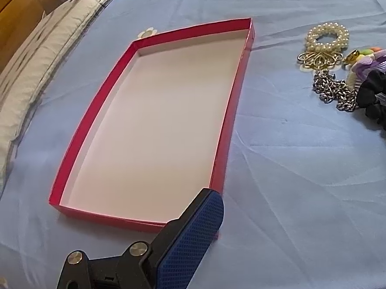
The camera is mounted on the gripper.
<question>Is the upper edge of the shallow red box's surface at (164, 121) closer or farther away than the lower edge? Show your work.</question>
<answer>Normal (right, down, forward): (-0.41, -0.58, -0.71)
Result: Farther away</answer>
